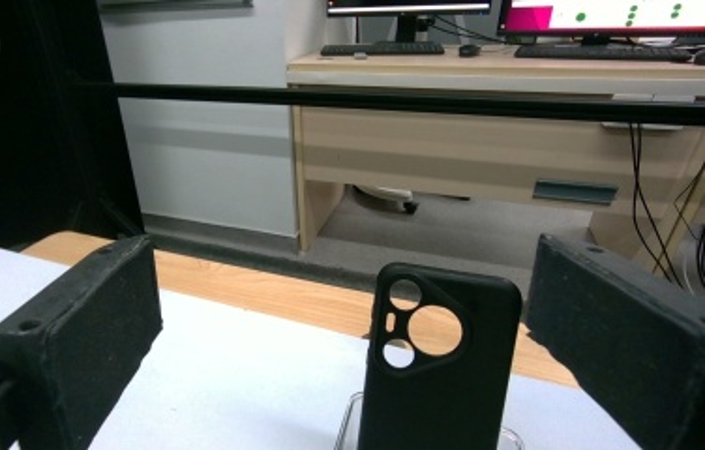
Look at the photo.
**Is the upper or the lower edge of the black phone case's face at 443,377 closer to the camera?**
upper

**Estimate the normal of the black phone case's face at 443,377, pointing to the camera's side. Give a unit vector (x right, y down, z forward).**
[-0.20, 0.12, -0.97]

